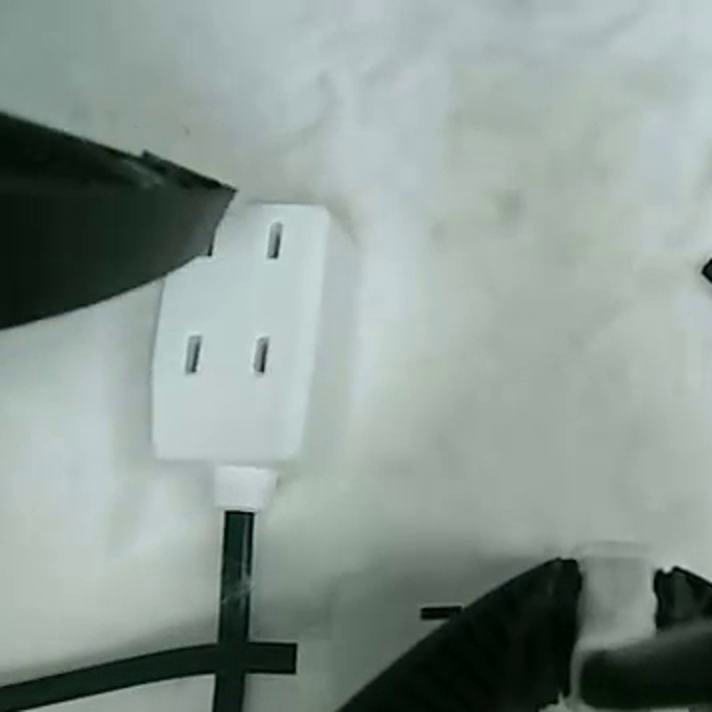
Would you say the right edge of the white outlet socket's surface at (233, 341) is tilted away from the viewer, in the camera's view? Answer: No
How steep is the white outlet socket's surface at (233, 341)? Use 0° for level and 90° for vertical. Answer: 3°
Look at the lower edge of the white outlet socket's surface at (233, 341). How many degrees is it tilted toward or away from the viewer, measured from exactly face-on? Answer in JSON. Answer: {"direction": "toward", "degrees": 20}
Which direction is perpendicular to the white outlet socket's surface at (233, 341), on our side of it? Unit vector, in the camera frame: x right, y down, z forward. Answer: (-0.30, -0.31, -0.90)
